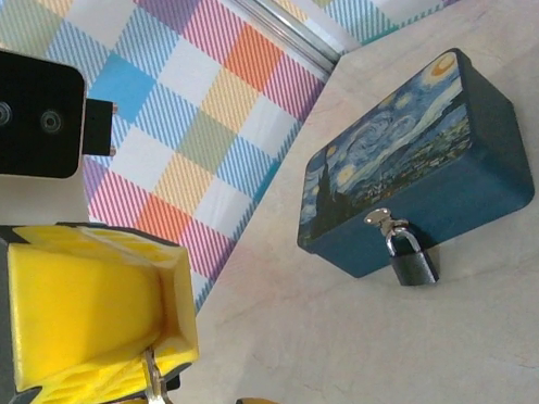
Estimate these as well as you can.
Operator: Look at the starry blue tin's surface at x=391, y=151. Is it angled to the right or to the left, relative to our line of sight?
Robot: Left.
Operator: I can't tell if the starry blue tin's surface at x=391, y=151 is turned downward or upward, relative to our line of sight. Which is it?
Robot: Up.
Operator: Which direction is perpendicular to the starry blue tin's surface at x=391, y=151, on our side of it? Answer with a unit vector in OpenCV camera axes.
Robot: (-0.77, -0.49, -0.40)
